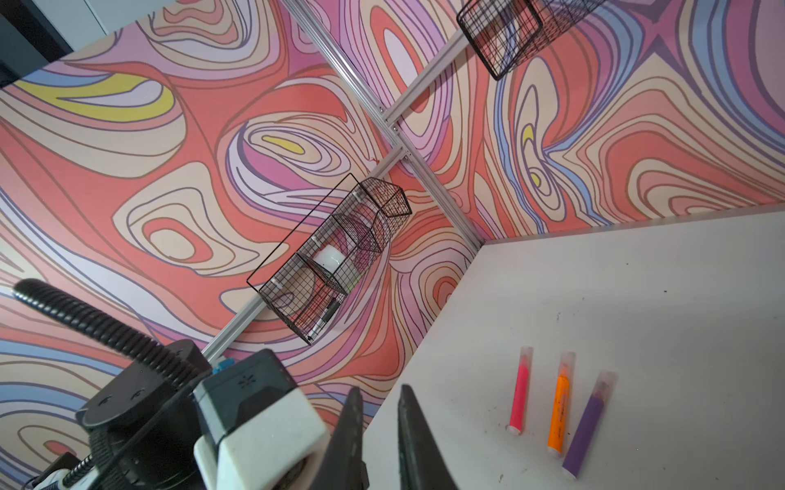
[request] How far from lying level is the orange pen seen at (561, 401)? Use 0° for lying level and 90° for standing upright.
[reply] 2°
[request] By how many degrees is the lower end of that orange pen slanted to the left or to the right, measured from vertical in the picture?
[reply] 7° left
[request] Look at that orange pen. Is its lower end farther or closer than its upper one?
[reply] closer
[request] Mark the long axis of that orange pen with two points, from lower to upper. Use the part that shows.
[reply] (554, 456) and (568, 350)
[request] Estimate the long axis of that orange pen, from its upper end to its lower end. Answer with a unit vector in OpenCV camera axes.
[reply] [-0.48, 0.63, -0.60]
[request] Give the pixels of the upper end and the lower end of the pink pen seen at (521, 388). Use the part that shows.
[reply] (527, 346) and (514, 435)
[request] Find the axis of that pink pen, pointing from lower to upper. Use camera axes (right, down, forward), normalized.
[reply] [0.43, -0.62, 0.65]
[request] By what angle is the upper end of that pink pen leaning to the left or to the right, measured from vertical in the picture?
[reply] 8° right
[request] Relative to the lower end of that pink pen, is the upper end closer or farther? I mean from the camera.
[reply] farther
